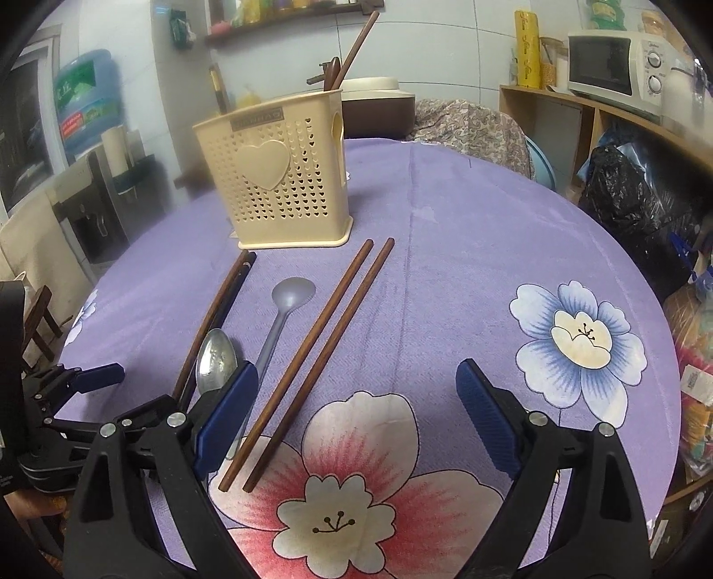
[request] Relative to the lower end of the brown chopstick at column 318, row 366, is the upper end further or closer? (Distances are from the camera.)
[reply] Further
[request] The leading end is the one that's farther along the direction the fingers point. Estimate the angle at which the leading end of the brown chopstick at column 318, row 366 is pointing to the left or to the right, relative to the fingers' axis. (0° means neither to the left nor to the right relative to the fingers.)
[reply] 27 deg right
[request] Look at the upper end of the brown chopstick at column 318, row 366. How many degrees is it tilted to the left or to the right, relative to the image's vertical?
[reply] 30 deg right
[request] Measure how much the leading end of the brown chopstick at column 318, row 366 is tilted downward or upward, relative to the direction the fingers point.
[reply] 32 deg up
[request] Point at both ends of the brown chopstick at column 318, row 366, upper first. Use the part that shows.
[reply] column 392, row 238 and column 245, row 491
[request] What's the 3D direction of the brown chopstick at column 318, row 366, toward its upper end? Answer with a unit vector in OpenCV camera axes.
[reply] [0.40, -0.67, 0.63]
